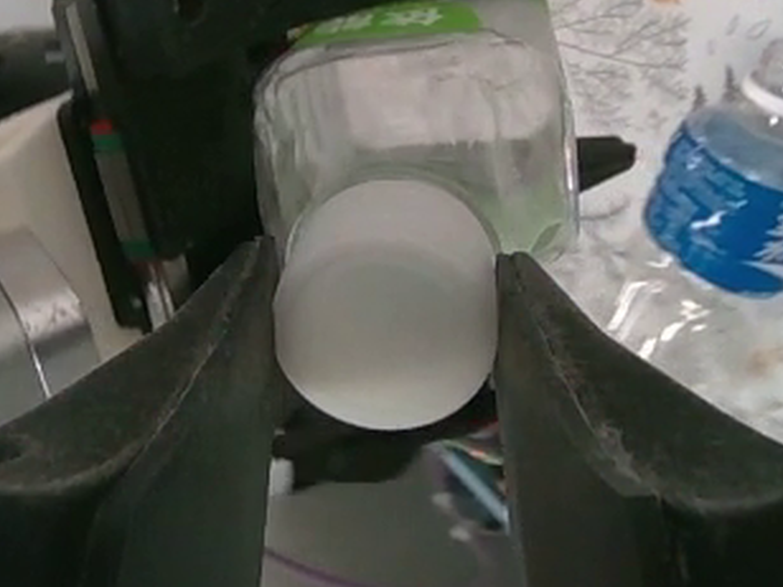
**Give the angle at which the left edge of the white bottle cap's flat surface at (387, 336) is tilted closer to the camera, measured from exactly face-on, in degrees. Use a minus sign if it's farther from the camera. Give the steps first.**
Normal (right, down, forward): x=-0.06, y=0.50, z=-0.86
Result: -4

